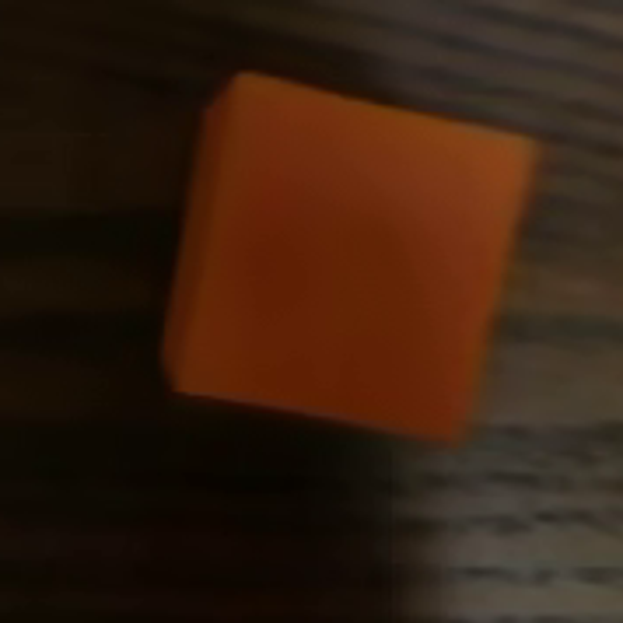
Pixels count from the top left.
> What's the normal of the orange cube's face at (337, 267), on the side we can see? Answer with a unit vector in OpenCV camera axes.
x=0.20, y=0.07, z=-0.98
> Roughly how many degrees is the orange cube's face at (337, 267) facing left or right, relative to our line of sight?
right by 13°
